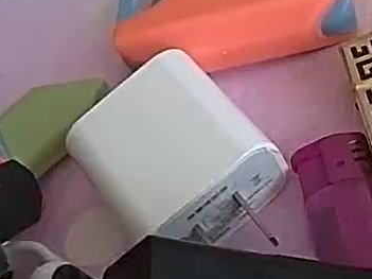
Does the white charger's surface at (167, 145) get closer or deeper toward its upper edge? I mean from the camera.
deeper
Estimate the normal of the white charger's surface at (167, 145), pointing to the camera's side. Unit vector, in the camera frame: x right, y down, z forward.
x=-0.34, y=-0.45, z=-0.83
